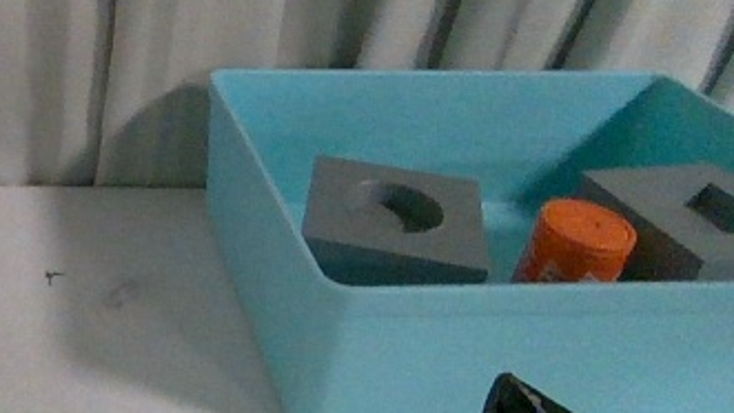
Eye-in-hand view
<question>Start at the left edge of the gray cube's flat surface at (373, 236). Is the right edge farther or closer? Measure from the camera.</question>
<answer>farther</answer>
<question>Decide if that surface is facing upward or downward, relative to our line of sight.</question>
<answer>up</answer>
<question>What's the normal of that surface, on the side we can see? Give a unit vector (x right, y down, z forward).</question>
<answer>x=0.22, y=-0.82, z=-0.53</answer>
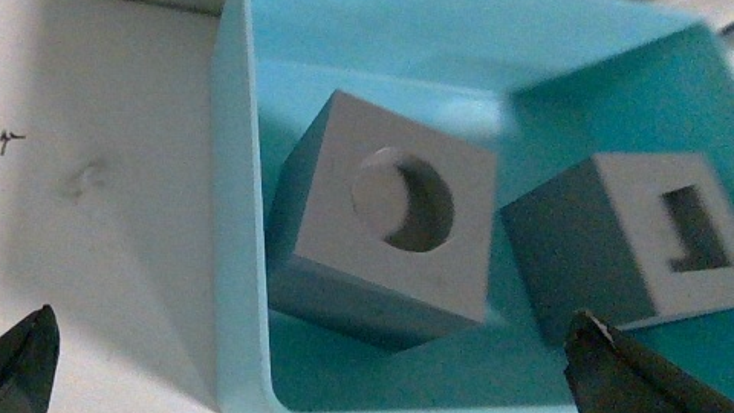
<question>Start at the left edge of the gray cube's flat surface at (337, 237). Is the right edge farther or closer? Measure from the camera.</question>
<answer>farther</answer>
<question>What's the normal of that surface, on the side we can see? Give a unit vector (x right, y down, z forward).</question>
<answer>x=0.44, y=-0.38, z=-0.81</answer>
